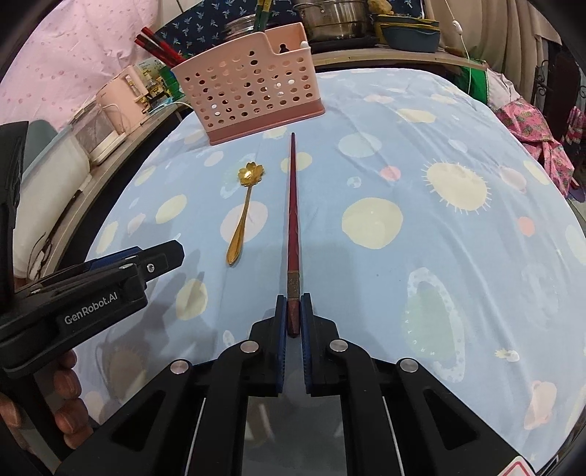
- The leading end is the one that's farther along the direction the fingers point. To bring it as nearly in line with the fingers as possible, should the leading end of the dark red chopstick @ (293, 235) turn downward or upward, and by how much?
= turn it 37 degrees downward
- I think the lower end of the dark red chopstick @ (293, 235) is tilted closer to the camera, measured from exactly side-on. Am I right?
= yes
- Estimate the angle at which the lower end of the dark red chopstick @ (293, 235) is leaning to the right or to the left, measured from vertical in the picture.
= 1 degree to the right
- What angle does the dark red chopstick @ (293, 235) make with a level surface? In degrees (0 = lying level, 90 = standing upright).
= 3 degrees
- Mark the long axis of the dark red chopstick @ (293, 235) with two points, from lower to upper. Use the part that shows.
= (294, 337) and (292, 133)
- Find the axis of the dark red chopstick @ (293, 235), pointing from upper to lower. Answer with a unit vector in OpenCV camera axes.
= [0.01, 0.76, -0.65]
